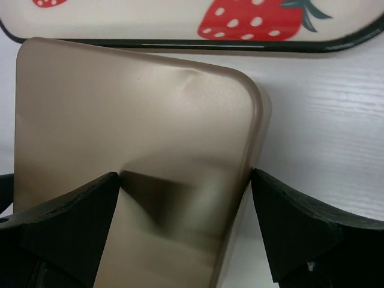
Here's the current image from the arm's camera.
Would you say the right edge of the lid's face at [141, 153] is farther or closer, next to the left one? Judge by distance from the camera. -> closer
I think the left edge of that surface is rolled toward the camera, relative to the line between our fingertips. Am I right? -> no
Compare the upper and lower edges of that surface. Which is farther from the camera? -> lower
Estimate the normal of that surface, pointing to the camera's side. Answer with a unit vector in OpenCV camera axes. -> x=-0.37, y=0.11, z=-0.92
